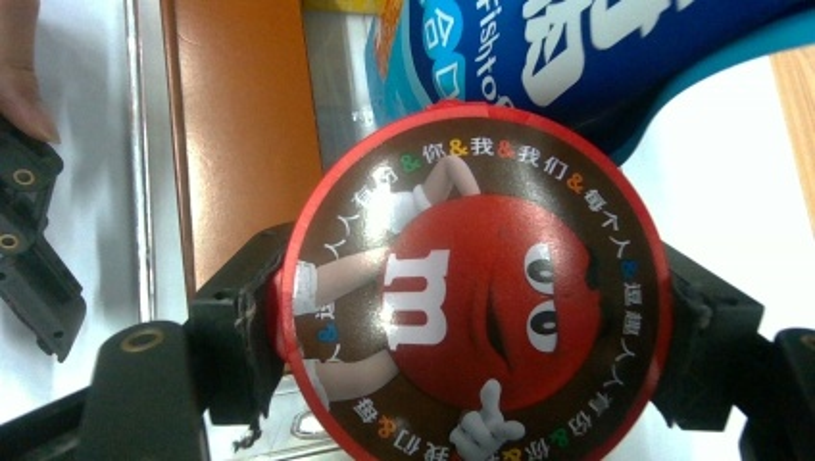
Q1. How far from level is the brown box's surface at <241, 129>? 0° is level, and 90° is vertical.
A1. 2 degrees

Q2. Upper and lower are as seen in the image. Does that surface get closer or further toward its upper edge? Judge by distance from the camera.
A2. Further

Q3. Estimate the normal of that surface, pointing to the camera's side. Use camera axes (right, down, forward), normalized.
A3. x=0.20, y=-0.16, z=-0.97

